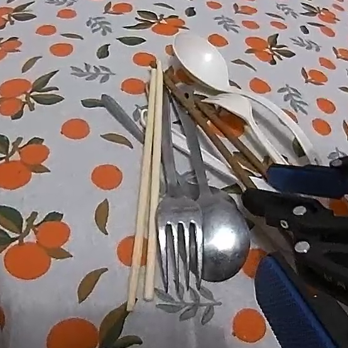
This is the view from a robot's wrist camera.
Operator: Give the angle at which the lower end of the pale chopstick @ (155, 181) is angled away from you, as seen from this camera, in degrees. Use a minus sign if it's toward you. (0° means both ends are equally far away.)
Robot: -38
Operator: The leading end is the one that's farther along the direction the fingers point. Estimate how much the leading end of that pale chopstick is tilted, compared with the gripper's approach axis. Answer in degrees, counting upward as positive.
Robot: 37
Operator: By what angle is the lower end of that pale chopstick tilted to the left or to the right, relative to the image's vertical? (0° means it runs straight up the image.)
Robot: 3 degrees left.
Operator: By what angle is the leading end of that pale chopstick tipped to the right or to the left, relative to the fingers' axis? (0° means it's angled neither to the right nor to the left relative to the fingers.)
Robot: 8 degrees right.
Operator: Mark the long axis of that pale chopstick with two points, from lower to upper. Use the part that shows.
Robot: (148, 300) and (159, 61)
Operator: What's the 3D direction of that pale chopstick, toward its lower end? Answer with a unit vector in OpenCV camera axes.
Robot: [-0.01, 0.82, -0.58]
